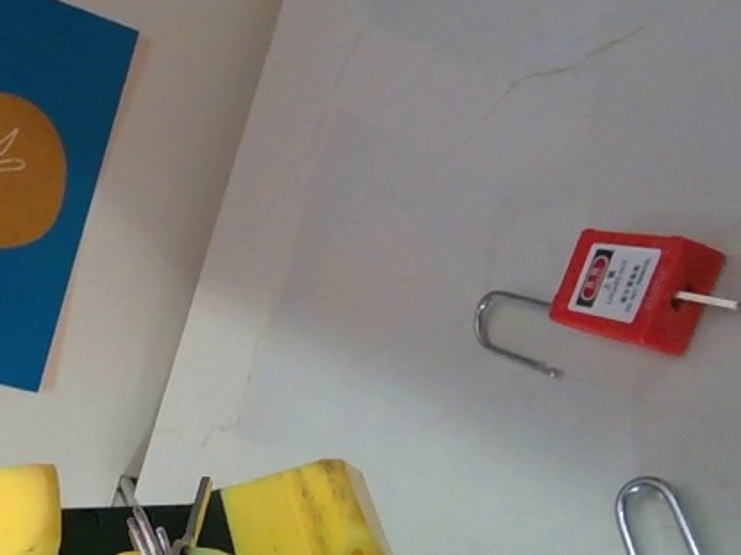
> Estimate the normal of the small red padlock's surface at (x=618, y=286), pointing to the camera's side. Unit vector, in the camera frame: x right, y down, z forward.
[-0.82, -0.28, -0.51]
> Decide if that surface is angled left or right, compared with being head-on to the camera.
left
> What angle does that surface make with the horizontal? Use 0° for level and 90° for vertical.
1 degree
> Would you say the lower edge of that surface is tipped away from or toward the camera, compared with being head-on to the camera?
toward
